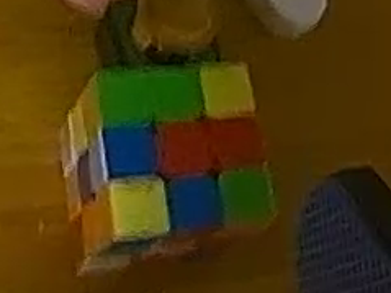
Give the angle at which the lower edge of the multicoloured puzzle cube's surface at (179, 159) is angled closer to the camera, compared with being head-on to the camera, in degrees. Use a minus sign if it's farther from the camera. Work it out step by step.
Normal (right, down, forward): [0.34, -0.31, -0.89]
Result: 19

